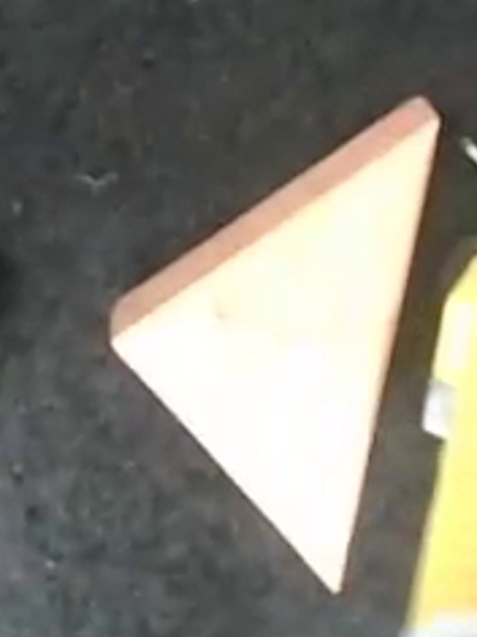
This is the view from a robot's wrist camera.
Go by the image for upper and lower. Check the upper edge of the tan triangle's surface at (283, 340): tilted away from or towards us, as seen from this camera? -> Towards.
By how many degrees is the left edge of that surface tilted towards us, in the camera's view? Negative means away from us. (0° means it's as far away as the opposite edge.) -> 11
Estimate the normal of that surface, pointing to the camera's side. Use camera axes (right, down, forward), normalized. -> (0.13, 0.50, -0.86)
